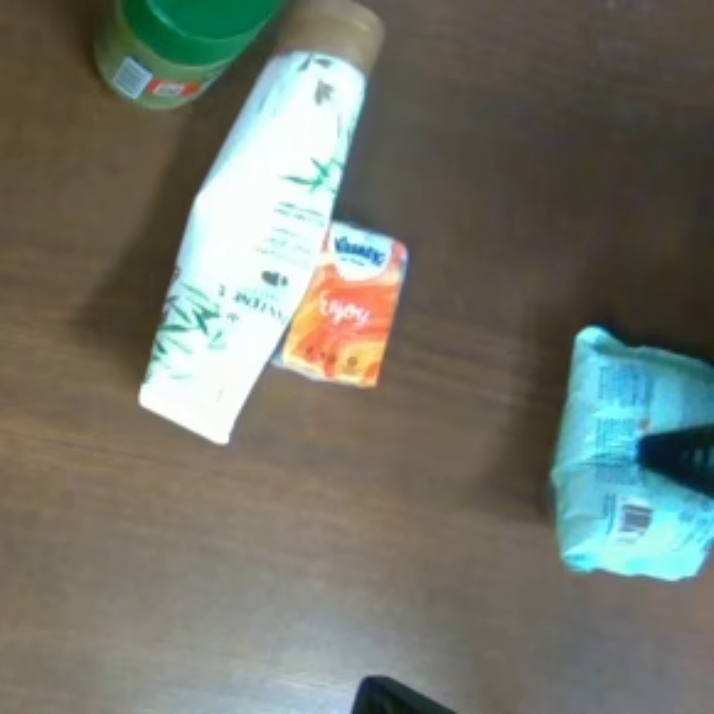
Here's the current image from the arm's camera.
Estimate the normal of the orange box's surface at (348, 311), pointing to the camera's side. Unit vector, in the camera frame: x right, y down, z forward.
x=0.53, y=-0.04, z=-0.85
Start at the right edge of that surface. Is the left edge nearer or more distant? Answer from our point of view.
Nearer.
